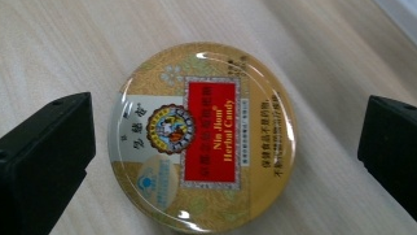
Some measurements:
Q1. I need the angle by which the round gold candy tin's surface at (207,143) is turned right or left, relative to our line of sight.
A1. 1° right

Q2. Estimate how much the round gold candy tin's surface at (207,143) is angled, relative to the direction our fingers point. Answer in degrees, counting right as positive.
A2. -1

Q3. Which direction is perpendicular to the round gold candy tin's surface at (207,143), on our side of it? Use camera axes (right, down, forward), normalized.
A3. x=0.03, y=-0.14, z=-0.99

